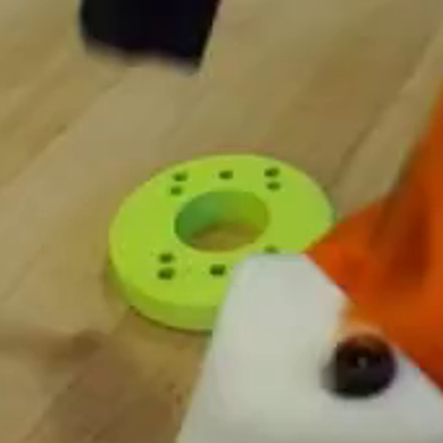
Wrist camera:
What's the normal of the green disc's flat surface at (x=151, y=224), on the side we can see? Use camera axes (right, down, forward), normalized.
x=-0.12, y=-0.72, z=-0.68

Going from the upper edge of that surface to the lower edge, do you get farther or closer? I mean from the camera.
closer

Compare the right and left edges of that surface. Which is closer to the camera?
right

